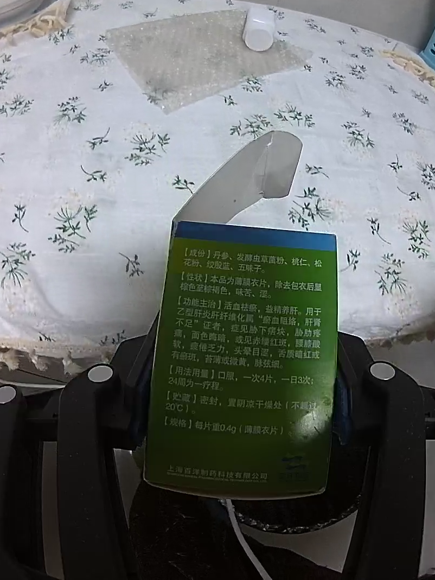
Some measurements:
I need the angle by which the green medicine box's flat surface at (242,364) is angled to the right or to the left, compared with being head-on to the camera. 5 degrees to the right
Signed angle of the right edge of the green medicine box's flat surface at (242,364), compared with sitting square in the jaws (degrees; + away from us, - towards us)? 4
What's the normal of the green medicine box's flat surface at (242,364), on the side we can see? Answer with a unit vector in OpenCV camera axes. (0.02, -0.25, -0.97)
